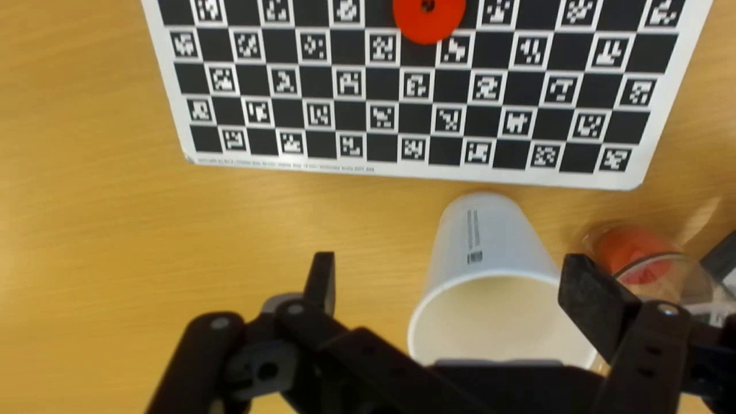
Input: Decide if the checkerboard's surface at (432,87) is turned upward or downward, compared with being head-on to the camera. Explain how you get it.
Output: Normal (right, down, forward): [-0.15, 0.53, -0.83]
Result: Downward.
